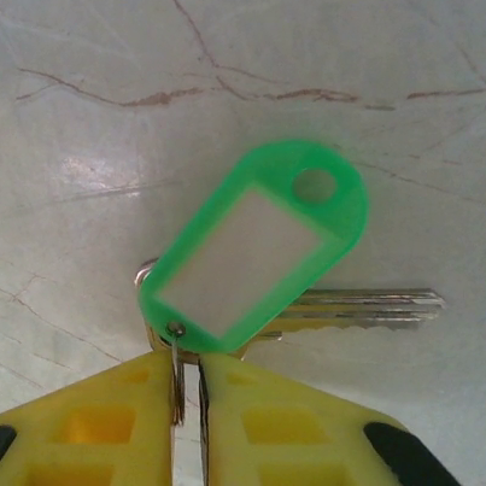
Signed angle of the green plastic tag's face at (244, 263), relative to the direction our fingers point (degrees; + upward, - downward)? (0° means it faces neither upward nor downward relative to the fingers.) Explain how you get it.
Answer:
Normal (right, down, forward): (-0.15, 0.52, -0.84)
Fingers: (-0.11, -0.52, 0.85)
Result: 0
